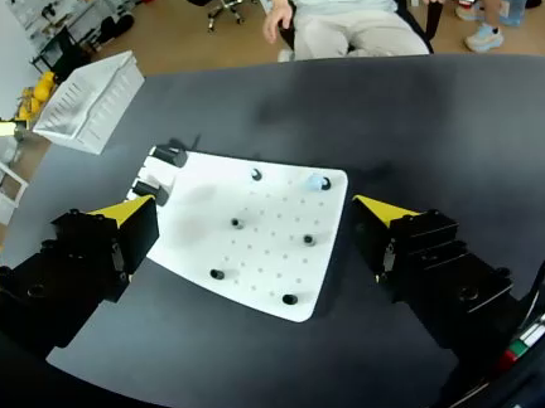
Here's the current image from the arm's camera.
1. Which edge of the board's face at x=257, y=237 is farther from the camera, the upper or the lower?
the upper edge
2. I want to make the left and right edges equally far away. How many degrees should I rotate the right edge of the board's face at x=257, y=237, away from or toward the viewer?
turn it 23 degrees away from the viewer
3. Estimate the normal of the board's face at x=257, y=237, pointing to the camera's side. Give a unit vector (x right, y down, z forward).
[-0.34, -0.35, -0.87]
